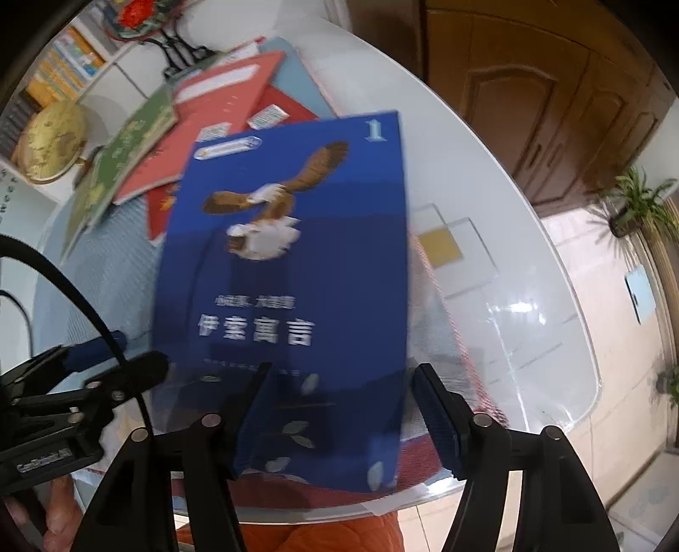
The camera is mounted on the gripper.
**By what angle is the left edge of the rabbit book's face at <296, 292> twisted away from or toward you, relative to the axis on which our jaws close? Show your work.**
Normal (right, down, forward): [-0.19, -0.27, -0.94]
Line between the fingertips: [1.00, 0.00, -0.01]
Result: 11 deg away from me

